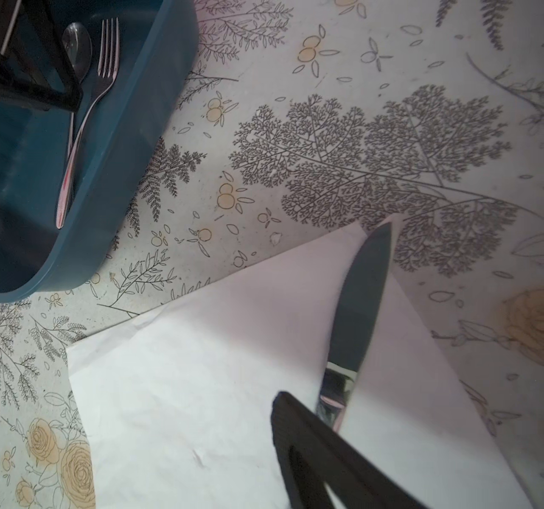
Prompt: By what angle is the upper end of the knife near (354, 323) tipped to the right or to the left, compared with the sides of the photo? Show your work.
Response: Ends: upper (382, 221); lower (325, 426)
Result: 15 degrees to the right

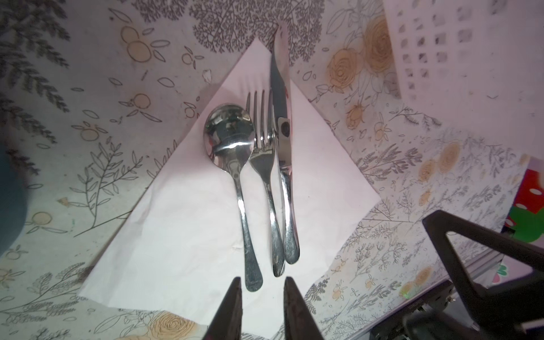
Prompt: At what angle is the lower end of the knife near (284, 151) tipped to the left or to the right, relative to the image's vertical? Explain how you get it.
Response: Ends: lower (292, 263); upper (275, 23)
Result: 4 degrees to the right

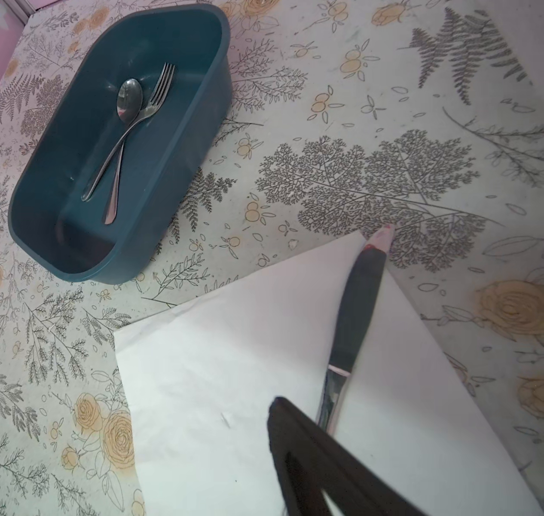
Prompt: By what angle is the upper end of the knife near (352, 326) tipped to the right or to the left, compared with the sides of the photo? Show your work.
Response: Ends: upper (383, 223); lower (321, 429)
Result: 17 degrees to the right

